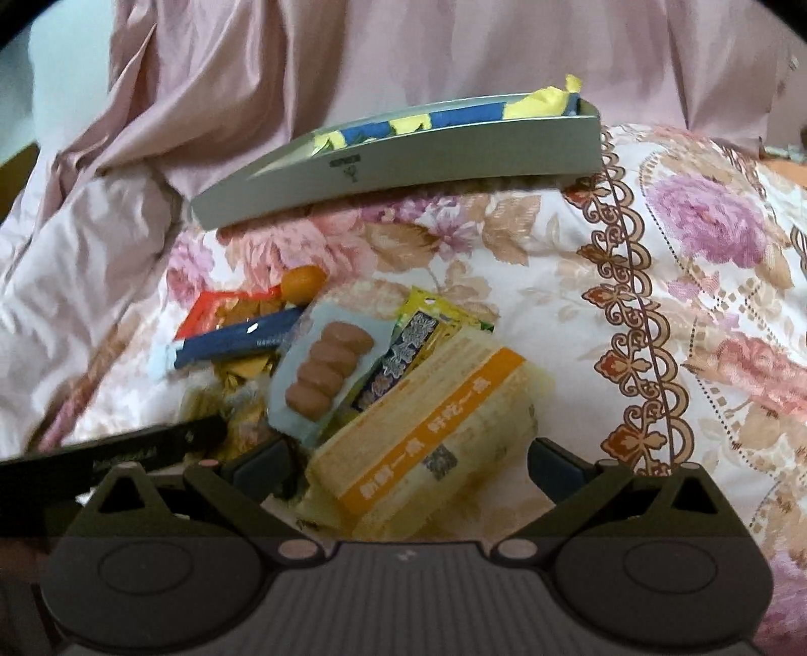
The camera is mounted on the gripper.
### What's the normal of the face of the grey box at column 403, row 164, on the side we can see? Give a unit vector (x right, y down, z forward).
x=-0.25, y=0.76, z=-0.60

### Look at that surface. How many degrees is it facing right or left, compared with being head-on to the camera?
16 deg left

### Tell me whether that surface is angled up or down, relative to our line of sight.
Down

